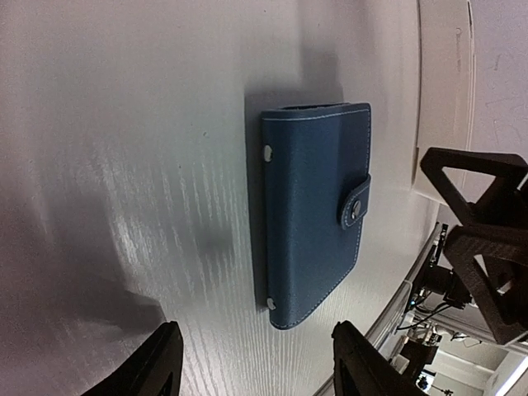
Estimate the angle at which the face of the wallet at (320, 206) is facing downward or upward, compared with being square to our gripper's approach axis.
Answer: Upward by 6°.
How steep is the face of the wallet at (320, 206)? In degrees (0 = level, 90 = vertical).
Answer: 3°.
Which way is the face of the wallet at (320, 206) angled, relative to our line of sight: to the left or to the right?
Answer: To the right.
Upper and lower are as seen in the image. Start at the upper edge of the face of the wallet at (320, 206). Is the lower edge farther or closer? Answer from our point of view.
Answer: Farther.
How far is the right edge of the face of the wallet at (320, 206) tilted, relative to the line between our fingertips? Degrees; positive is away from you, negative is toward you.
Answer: 42
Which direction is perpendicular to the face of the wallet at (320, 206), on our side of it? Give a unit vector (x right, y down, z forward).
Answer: [0.69, 0.26, -0.68]
